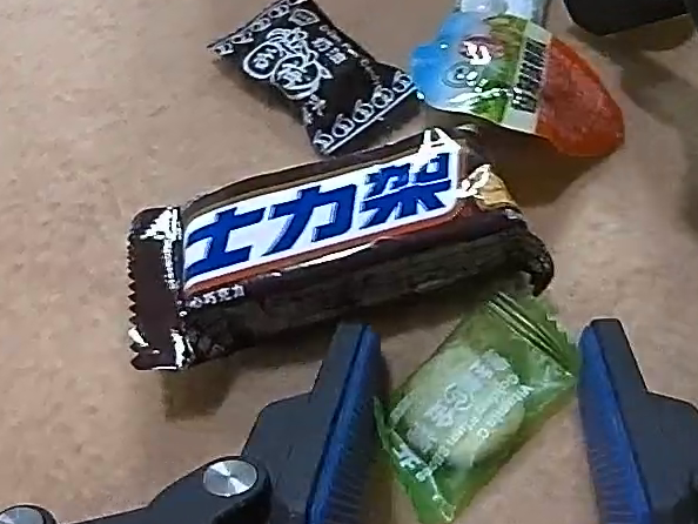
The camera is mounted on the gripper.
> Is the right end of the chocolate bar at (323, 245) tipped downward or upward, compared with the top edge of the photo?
up
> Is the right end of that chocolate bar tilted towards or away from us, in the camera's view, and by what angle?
3 deg towards
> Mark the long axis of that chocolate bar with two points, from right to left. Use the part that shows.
(531, 187) and (115, 301)
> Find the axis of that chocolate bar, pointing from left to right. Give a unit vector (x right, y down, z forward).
[0.96, -0.27, -0.02]
